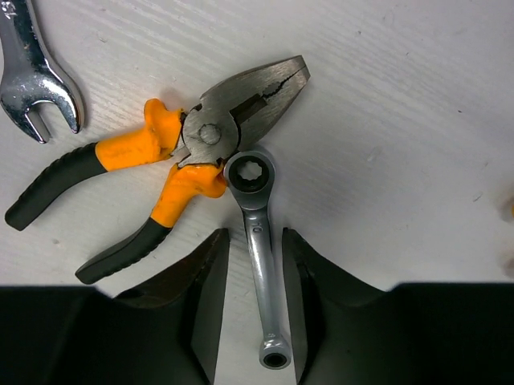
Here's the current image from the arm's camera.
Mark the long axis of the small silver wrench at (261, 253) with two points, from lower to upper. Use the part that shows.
(278, 369) and (246, 151)

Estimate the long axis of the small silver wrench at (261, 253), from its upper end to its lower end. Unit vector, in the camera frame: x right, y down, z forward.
[0.12, 0.86, 0.50]

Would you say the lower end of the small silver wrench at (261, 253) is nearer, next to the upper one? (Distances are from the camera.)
No

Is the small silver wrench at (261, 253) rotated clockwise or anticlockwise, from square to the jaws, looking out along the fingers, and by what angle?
6 deg anticlockwise

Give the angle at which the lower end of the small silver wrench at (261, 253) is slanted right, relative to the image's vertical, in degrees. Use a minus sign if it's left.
8

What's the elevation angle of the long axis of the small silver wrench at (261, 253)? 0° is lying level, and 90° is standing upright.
3 deg

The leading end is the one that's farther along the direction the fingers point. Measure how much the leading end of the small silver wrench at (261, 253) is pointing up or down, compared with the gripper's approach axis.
71 deg up

